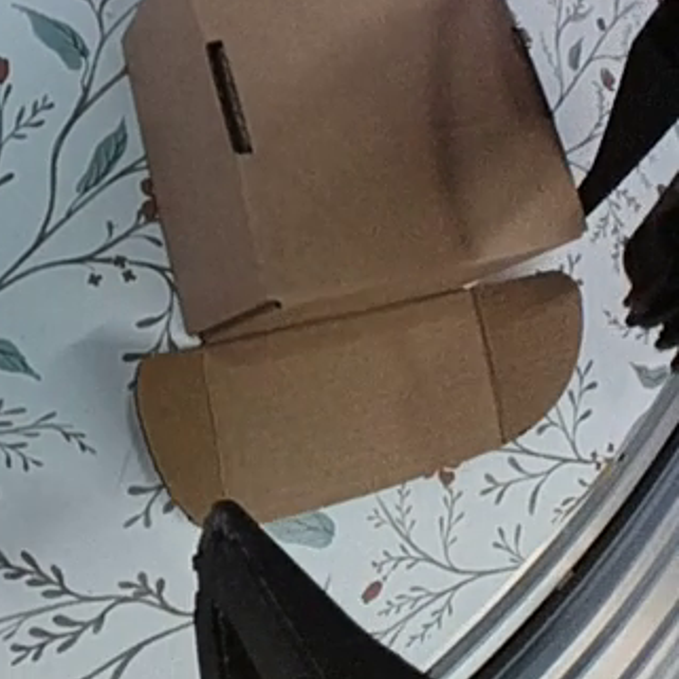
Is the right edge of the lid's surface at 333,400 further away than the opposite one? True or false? true
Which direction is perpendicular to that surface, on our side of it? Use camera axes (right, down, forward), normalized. [0.48, -0.11, -0.87]
